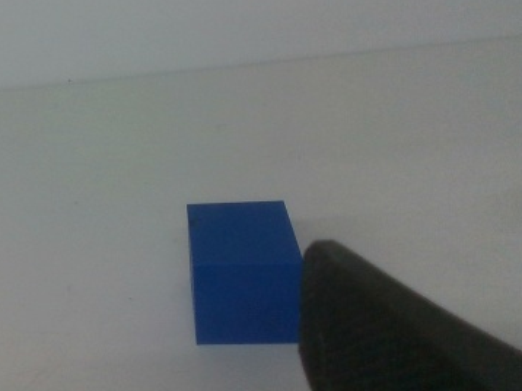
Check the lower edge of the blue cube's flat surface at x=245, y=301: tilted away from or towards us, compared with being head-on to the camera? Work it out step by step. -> Normal (right, down, forward): x=0.11, y=0.62, z=-0.78
Result: away
